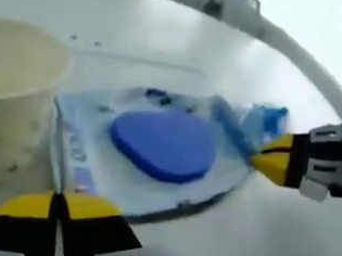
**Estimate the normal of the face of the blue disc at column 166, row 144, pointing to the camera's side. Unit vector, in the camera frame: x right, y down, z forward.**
(0.47, -0.69, -0.55)

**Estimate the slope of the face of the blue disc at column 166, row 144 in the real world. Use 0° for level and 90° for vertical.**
1 deg.

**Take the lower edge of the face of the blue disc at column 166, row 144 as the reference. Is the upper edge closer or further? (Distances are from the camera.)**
Further.

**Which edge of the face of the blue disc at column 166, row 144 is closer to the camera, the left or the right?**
Left.

